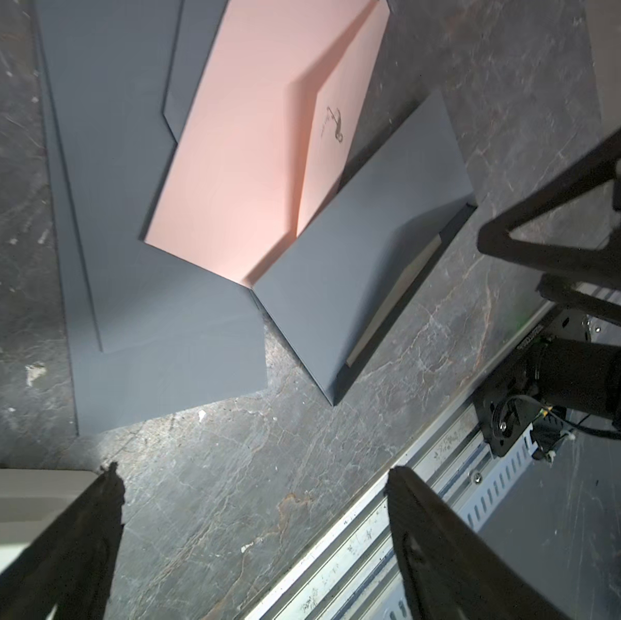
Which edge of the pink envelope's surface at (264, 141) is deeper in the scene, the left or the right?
the right edge

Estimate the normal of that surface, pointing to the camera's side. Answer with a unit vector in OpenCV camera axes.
[0.58, 0.06, -0.81]

